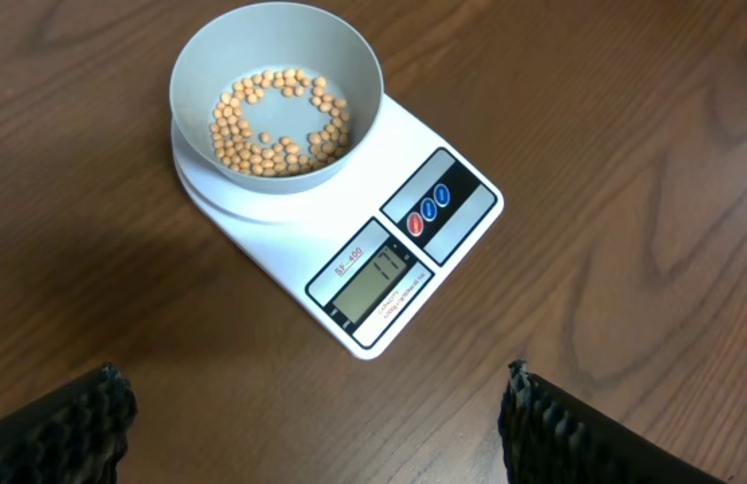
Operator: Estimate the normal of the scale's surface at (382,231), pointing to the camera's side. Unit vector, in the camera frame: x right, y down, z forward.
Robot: x=0.23, y=-0.25, z=-0.94
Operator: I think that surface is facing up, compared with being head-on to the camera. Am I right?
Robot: yes
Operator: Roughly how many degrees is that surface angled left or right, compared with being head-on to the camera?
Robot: right by 15°
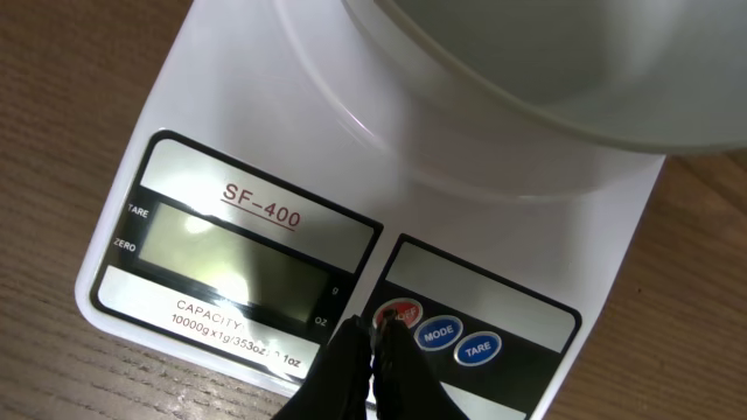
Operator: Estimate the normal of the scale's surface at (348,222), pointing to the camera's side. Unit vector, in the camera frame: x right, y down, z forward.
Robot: x=0.10, y=0.13, z=-0.99
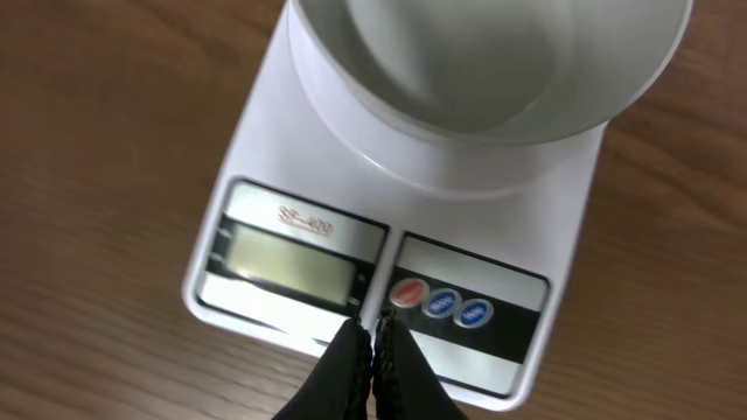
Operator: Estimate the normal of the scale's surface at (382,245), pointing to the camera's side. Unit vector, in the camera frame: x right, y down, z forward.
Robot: x=0.04, y=0.00, z=-1.00
